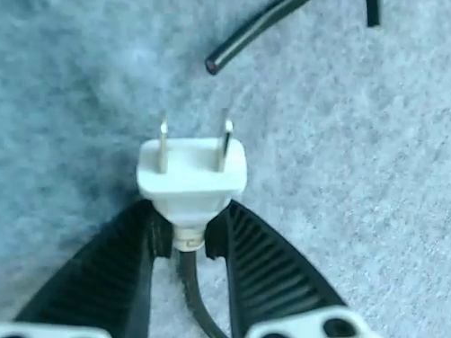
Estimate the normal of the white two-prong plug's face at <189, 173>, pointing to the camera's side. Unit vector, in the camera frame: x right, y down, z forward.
x=0.05, y=-0.35, z=-0.94
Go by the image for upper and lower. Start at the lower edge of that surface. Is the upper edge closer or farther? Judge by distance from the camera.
farther
